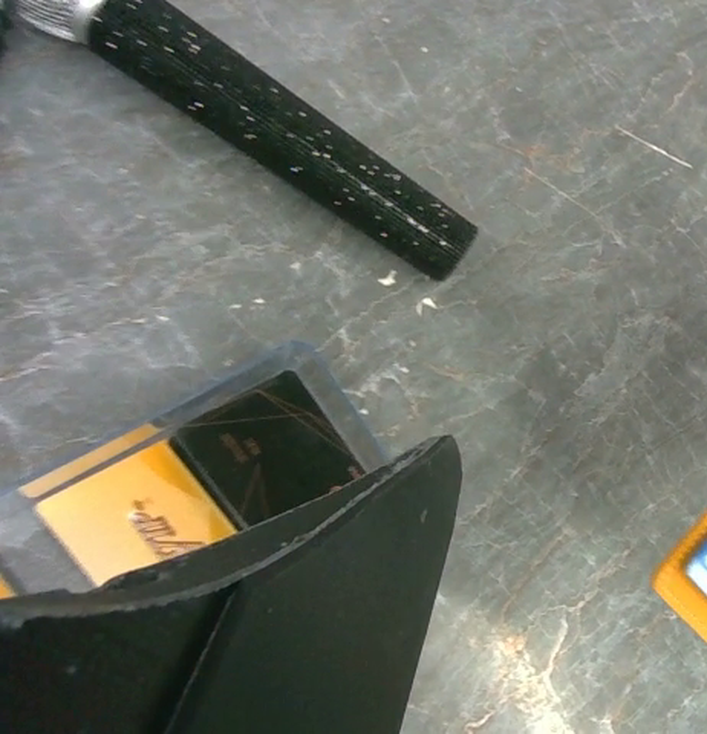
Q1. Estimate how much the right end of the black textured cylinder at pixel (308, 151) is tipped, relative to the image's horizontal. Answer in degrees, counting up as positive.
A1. -35

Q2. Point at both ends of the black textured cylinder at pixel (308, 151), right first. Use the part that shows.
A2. (462, 257) and (100, 8)

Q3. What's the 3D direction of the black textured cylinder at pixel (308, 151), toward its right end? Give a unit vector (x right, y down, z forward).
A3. (0.85, 0.53, 0.07)

